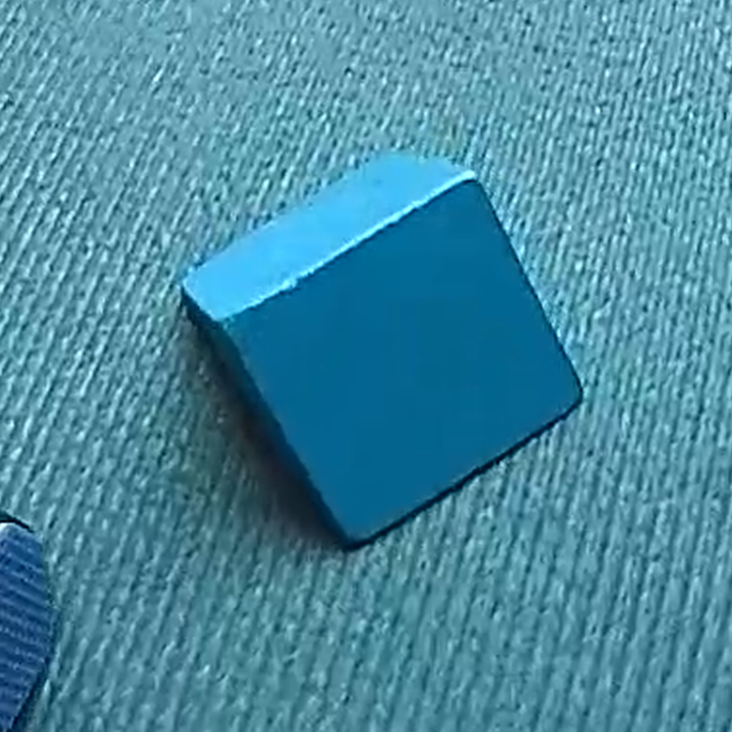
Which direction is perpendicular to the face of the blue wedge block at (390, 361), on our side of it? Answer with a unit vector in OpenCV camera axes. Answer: [0.27, 0.23, -0.94]
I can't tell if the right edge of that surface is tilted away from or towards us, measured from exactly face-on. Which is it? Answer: away from us
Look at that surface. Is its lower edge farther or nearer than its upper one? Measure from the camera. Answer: farther
